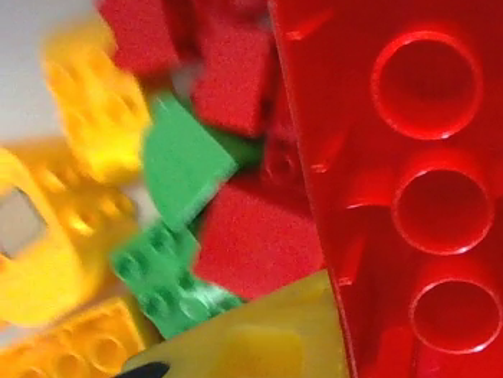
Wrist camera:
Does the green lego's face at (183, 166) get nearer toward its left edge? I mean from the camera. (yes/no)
No
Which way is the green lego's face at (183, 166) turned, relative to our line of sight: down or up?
Down
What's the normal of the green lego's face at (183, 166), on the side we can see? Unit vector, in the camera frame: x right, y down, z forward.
[-0.46, 0.20, -0.87]
